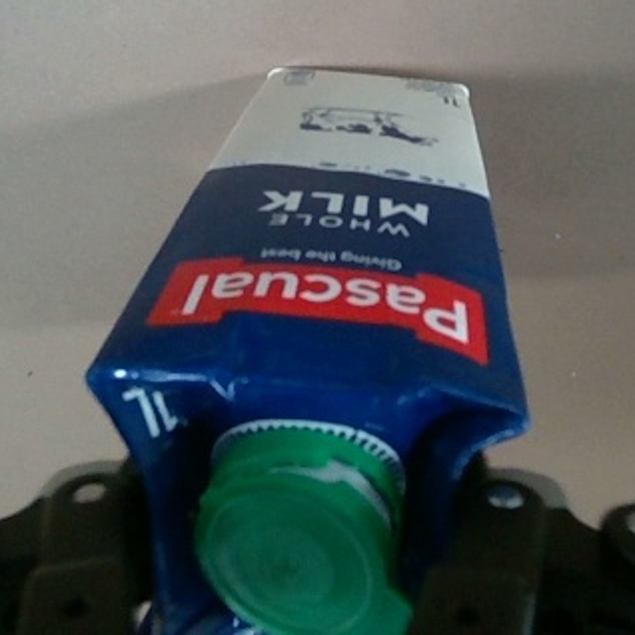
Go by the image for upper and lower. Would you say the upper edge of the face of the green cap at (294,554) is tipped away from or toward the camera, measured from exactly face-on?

Toward

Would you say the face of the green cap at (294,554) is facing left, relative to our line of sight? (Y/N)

Y

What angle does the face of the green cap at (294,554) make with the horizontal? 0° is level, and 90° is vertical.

7 deg

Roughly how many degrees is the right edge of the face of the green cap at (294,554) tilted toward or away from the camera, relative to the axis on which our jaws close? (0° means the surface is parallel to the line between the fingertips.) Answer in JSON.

{"direction": "toward", "degrees": 8}

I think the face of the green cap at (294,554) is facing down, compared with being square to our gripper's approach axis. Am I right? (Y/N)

Y

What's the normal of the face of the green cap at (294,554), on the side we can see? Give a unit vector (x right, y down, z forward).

[-0.19, 0.47, -0.86]

